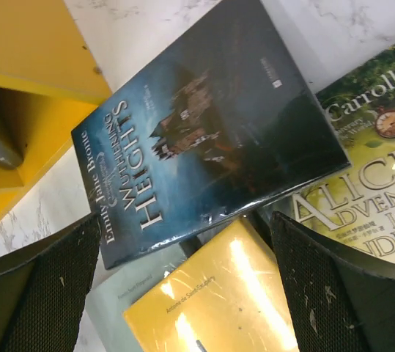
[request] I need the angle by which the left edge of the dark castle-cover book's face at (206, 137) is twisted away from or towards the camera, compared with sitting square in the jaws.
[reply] 33° away from the camera
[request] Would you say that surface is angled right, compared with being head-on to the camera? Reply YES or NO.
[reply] NO
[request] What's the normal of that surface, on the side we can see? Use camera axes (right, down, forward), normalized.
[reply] x=-0.52, y=-0.06, z=-0.85
